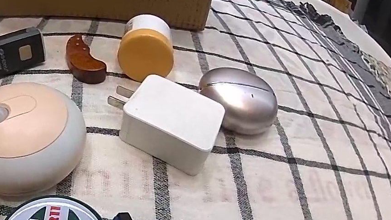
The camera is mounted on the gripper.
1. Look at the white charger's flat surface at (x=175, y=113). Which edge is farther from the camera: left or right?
Right
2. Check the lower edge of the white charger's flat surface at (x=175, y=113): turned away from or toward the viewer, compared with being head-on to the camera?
Toward
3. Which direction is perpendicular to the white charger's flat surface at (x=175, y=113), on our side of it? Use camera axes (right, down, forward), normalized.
(0.30, -0.72, -0.63)
